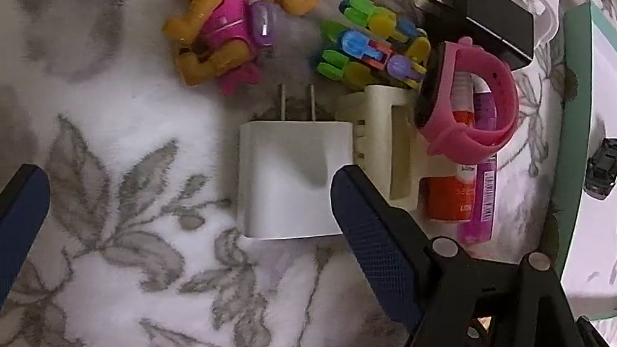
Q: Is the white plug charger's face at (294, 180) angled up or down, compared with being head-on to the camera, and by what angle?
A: Down by 4°
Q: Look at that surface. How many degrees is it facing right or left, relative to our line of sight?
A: Right by 18°
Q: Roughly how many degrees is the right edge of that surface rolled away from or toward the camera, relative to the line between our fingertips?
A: Away by 1°
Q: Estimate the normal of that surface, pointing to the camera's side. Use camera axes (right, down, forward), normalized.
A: x=0.34, y=0.05, z=-0.94
